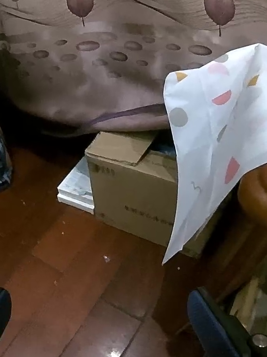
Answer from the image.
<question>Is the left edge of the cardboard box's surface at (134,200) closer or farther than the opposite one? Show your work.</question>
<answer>Normal (right, down, forward): x=-0.38, y=0.65, z=-0.66
Result: farther</answer>
